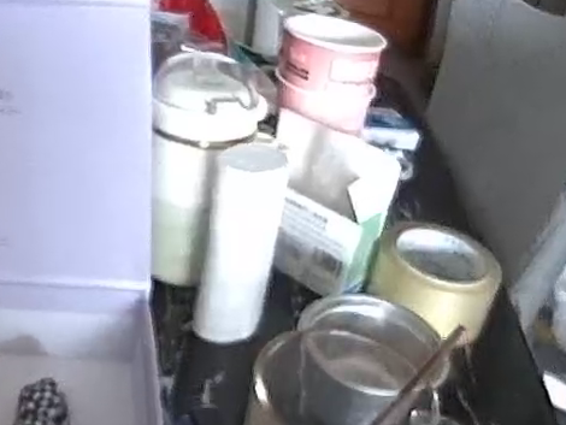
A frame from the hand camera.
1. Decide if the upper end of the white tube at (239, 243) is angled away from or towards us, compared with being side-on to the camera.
towards
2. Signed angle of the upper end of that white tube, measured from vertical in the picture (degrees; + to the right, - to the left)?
10
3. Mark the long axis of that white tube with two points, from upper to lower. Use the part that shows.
(256, 141) and (220, 344)
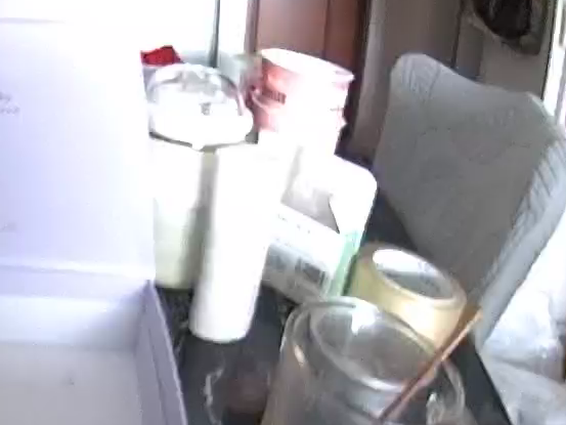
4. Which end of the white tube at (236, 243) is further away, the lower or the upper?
lower
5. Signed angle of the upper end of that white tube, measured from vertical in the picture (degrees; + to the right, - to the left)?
9
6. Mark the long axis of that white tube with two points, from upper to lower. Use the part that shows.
(250, 143) and (218, 343)
